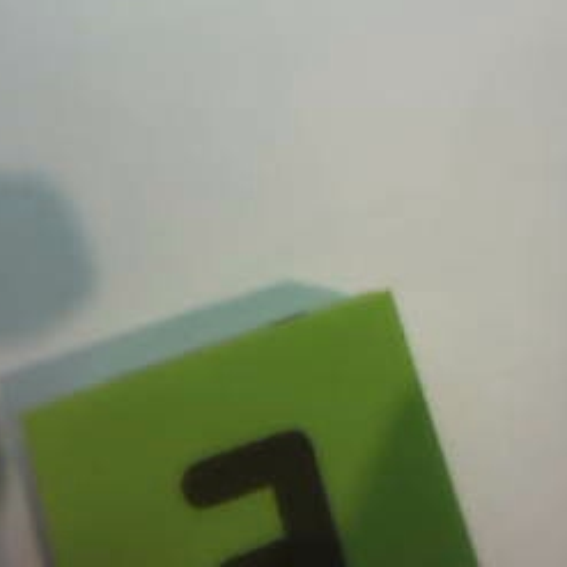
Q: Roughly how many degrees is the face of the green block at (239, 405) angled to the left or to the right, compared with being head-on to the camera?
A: 1 degree right
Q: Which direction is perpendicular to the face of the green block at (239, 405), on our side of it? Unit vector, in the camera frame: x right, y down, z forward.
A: x=0.05, y=-0.05, z=-1.00
